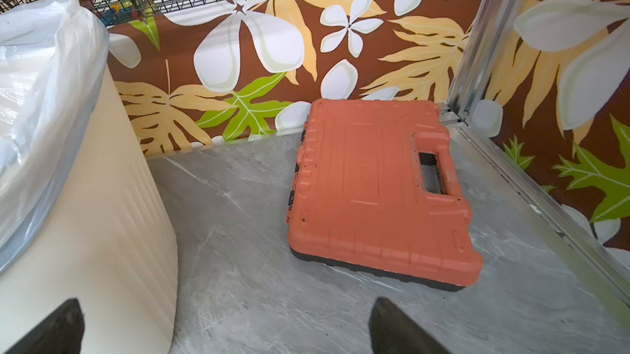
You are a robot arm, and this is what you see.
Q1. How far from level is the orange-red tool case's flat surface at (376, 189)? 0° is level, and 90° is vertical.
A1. 1°

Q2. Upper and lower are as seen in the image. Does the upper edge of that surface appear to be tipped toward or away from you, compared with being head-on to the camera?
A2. away

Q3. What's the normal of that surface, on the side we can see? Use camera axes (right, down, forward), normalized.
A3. x=0.03, y=-0.66, z=-0.75

